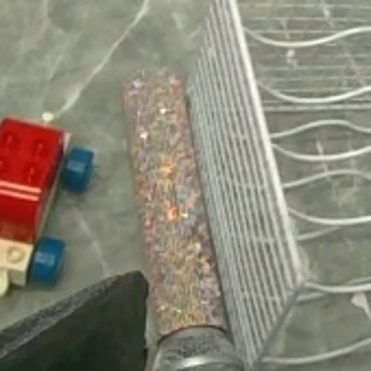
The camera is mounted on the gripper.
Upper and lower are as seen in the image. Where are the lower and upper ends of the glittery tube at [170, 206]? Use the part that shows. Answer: [193, 336] and [147, 75]
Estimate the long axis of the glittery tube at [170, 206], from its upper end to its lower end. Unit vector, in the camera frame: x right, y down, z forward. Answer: [0.15, 0.82, -0.55]
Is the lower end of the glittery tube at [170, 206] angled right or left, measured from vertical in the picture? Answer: right
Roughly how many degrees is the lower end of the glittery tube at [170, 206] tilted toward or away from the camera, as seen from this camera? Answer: 33 deg toward
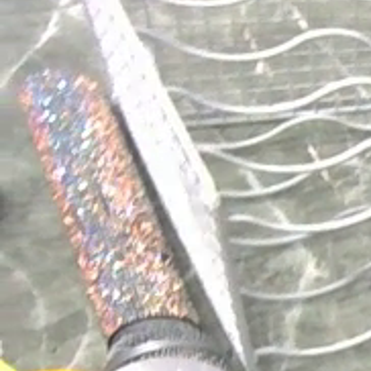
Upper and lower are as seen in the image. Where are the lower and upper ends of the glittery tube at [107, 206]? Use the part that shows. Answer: [159, 328] and [49, 71]
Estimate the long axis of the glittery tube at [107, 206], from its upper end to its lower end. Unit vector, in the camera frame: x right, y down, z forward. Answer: [0.21, 0.65, -0.73]
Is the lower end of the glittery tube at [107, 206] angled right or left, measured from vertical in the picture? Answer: right
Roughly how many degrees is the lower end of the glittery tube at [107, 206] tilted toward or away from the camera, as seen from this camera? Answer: 48 deg toward
